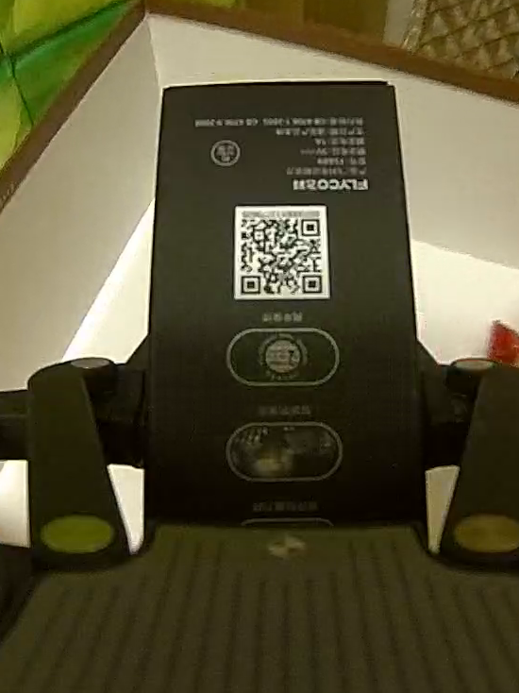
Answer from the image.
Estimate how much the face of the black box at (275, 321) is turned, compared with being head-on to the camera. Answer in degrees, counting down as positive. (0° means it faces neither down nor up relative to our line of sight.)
-13
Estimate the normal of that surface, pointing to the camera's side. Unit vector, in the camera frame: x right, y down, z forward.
(-0.02, -0.19, -0.98)
